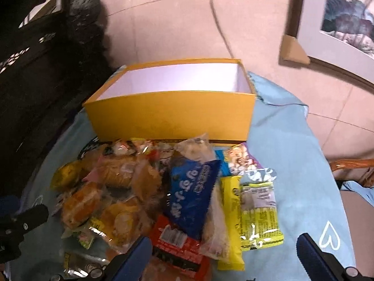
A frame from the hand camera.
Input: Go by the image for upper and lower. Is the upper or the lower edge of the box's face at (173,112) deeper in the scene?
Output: lower
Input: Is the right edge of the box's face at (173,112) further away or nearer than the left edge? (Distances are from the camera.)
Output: nearer
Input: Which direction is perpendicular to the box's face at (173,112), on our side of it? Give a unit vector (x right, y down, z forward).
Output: (-0.14, 0.66, -0.74)
